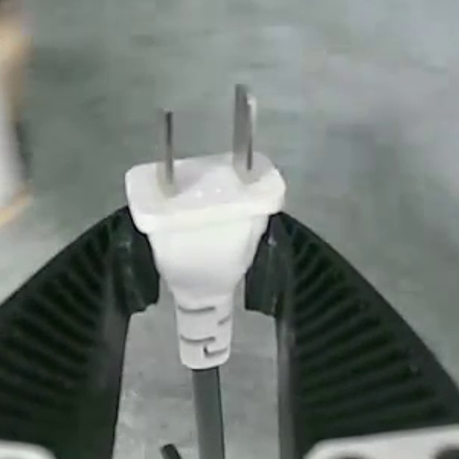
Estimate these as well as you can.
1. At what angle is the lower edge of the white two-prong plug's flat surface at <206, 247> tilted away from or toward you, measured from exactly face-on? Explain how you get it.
Normal (right, down, forward): [0.16, 0.57, -0.80]
Result: 37 degrees away
